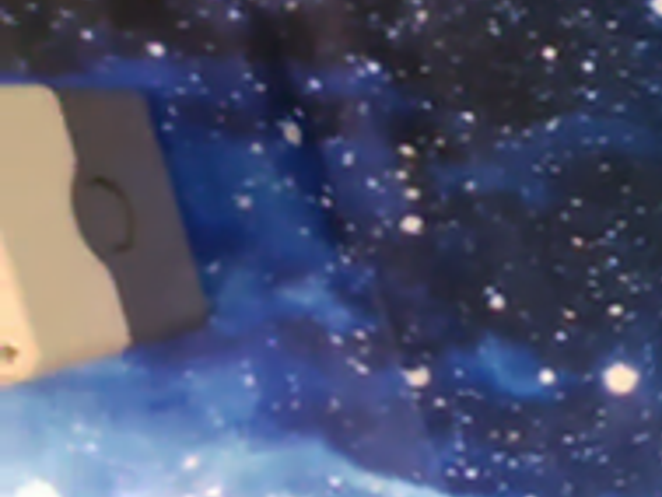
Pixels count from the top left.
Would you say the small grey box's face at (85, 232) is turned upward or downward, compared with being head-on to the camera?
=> Up
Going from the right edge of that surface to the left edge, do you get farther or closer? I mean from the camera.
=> Closer
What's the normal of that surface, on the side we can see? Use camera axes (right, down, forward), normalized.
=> [0.88, -0.25, -0.40]
